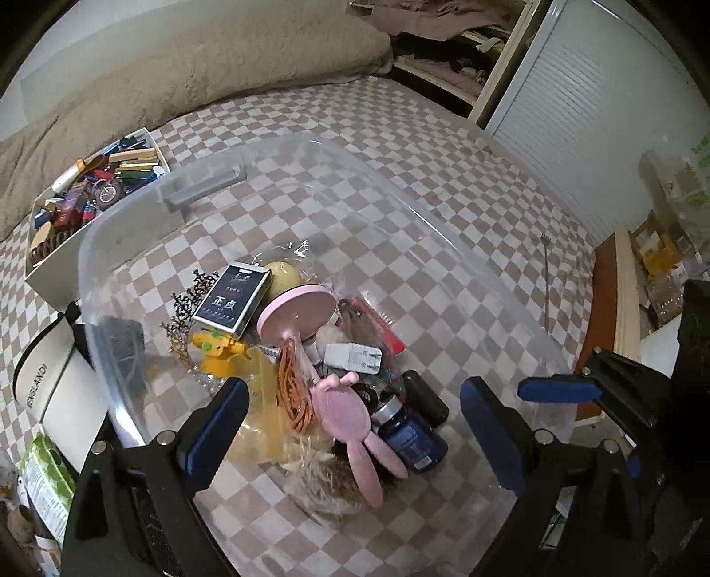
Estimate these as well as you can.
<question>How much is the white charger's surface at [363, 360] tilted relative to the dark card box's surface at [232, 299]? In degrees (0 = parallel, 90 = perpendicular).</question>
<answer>34°</answer>
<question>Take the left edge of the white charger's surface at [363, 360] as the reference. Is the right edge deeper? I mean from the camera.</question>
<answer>Yes</answer>
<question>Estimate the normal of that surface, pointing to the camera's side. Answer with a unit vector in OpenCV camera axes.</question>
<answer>x=0.46, y=-0.18, z=-0.87</answer>
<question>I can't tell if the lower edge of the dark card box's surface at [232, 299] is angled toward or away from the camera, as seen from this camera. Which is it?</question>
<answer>Toward</answer>
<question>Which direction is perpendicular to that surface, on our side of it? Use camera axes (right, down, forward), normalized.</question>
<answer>x=0.08, y=-0.62, z=-0.78</answer>
